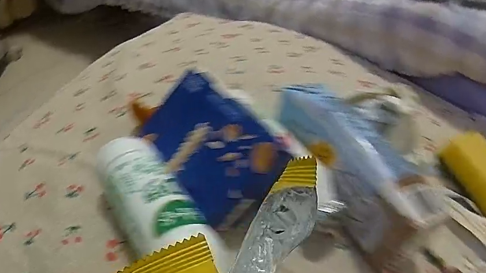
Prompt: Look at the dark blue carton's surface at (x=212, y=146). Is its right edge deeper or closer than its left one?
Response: Closer

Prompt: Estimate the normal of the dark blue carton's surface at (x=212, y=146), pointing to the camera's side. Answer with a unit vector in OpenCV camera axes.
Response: x=-0.52, y=-0.33, z=-0.78

